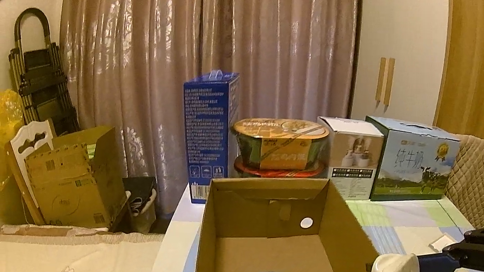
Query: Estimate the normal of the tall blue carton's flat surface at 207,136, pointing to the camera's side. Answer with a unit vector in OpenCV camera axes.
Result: x=-0.08, y=0.31, z=-0.95
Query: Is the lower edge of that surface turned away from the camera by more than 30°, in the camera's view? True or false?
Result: false
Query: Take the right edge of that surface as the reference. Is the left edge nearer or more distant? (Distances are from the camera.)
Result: more distant
